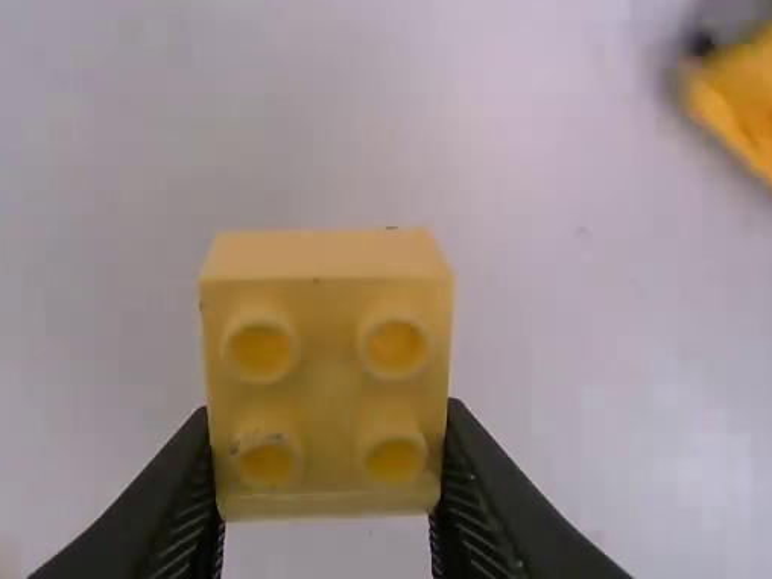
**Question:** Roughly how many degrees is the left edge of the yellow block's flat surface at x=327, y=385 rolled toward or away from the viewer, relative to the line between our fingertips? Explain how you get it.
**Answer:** Normal (right, down, forward): [0.14, 0.32, -0.94]
Line between the fingertips: [1.00, -0.01, 0.10]
Result: 3° toward

